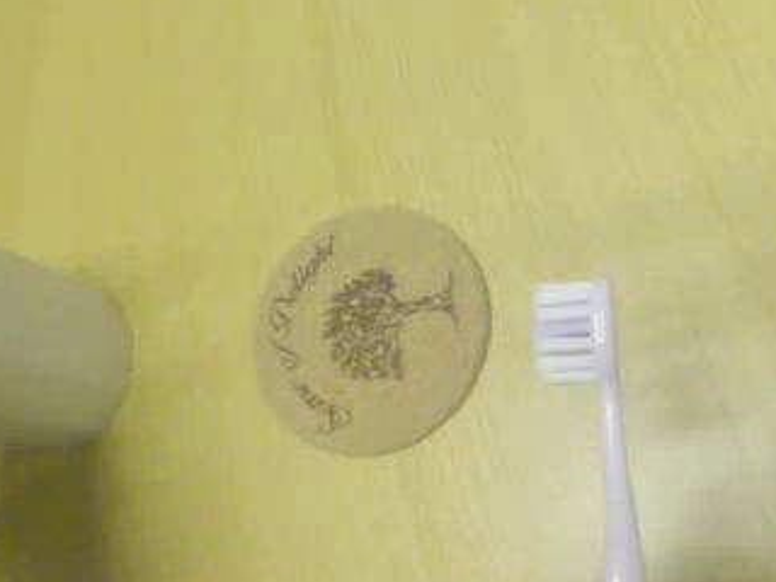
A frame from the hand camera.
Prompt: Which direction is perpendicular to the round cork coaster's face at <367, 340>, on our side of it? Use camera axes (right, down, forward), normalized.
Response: x=-0.43, y=-0.31, z=-0.85

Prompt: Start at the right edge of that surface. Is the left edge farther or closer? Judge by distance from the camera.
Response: Farther.

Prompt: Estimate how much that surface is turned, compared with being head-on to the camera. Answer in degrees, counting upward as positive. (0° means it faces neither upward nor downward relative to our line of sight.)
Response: 16

